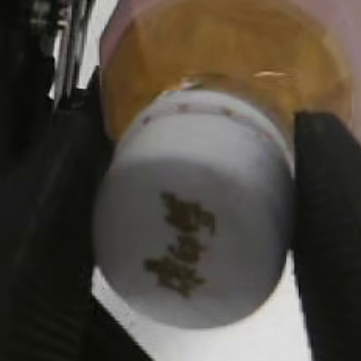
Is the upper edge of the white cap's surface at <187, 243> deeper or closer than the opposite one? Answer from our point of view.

Closer.

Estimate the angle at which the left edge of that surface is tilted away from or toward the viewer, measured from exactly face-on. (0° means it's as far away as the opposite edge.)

12 degrees away.

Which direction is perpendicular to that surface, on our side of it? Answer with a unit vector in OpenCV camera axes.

[-0.18, 0.47, -0.87]

